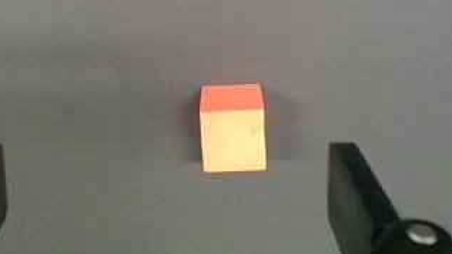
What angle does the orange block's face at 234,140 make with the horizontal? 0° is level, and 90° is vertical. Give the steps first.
Normal (right, down, forward): (0.03, 0.45, -0.89)
Up: (0.01, 0.44, -0.90)
Result: 1 degree
